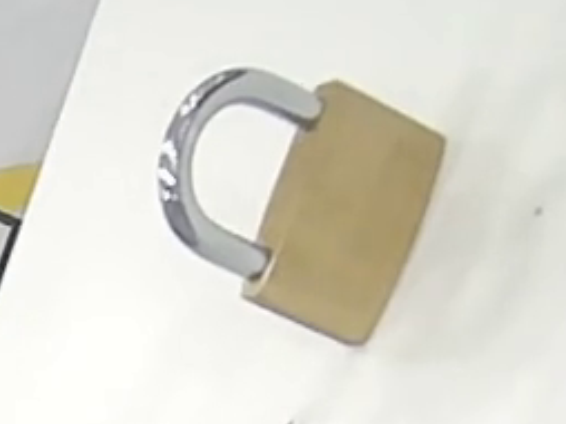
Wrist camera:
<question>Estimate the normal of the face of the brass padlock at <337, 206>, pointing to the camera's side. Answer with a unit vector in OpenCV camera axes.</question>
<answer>x=0.29, y=-0.24, z=-0.93</answer>
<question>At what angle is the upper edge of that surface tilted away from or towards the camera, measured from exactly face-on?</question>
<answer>away by 14°</answer>
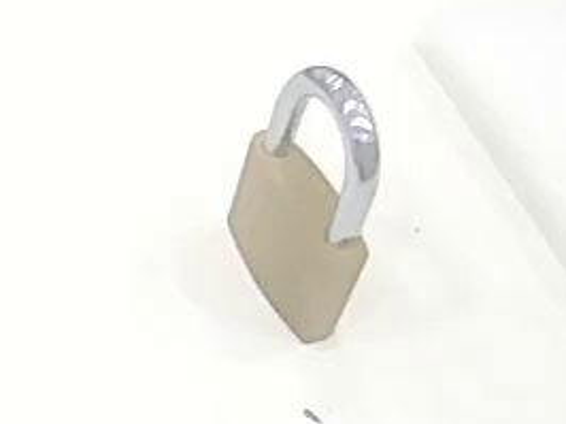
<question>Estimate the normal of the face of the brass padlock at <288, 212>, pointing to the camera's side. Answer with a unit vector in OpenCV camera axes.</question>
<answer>x=-0.83, y=0.18, z=-0.53</answer>
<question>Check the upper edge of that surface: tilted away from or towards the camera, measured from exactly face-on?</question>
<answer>towards</answer>
